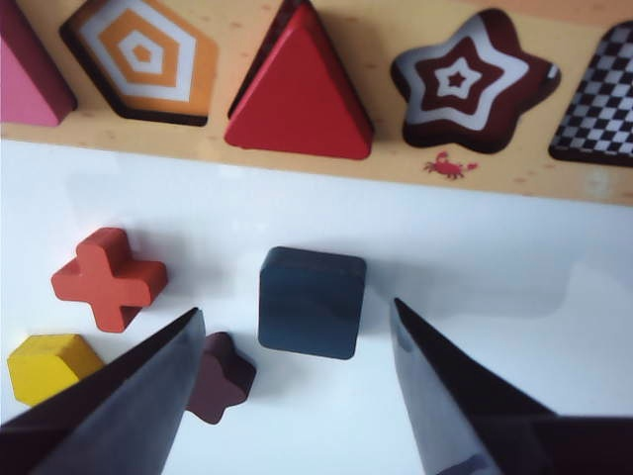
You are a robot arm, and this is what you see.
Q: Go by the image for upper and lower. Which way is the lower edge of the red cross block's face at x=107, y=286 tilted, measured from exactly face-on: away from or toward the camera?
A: Away
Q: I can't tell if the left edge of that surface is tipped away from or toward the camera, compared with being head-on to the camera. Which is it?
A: Away
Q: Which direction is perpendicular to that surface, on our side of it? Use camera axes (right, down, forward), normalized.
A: [-0.12, 0.44, -0.89]
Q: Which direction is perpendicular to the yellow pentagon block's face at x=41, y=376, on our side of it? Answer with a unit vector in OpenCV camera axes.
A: [-0.09, 0.45, -0.89]
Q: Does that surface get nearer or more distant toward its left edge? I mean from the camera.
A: More distant
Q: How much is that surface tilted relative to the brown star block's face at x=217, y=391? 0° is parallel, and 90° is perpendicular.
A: 1 deg
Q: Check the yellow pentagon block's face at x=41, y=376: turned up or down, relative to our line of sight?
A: Down
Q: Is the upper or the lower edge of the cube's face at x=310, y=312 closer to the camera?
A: Upper
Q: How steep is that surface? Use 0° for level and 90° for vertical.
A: 4 deg
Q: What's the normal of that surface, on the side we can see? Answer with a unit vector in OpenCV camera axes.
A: [-0.11, 0.42, -0.90]
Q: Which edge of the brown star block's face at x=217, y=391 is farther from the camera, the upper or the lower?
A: Lower
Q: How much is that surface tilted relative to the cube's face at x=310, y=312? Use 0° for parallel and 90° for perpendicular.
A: 1 deg
